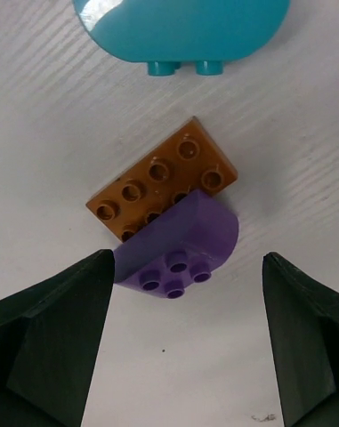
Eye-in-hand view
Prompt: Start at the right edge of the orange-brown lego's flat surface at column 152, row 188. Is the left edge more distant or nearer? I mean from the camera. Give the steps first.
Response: Normal (right, down, forward): x=-0.16, y=0.39, z=-0.91
Result: More distant

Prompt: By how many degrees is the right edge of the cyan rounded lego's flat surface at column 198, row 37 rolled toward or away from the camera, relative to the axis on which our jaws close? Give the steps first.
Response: Normal (right, down, forward): x=-0.10, y=0.57, z=-0.82
Line between the fingertips: x=1.00, y=0.00, z=-0.09
Result: 2 deg toward

